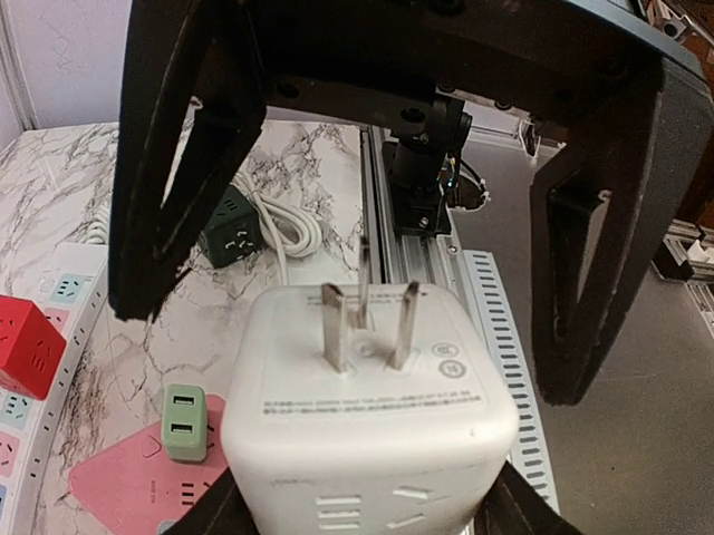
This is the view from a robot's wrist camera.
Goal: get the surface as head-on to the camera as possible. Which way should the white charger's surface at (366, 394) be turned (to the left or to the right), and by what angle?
Turn it 2° to the left

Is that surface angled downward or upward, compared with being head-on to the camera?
Upward

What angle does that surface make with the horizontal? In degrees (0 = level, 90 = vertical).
18°

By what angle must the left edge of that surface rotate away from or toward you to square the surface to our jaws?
Turn it 3° away from me

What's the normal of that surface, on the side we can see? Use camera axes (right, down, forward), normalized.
[0.01, -0.85, -0.52]

